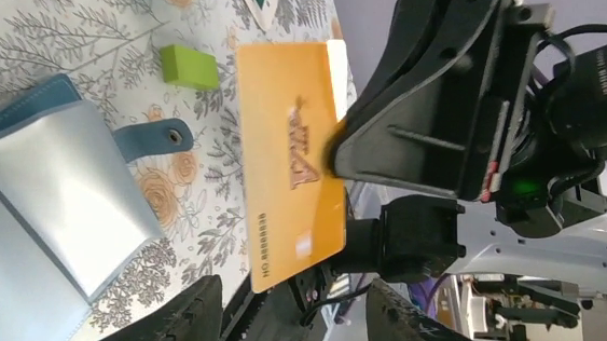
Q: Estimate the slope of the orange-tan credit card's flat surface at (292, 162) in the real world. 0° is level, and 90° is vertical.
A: 22°
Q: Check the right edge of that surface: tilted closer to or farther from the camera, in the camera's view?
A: farther
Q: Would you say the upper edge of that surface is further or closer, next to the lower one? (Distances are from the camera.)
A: closer
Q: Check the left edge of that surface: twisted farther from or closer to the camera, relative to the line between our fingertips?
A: closer
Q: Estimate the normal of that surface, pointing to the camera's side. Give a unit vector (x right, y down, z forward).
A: [0.76, 0.15, -0.63]
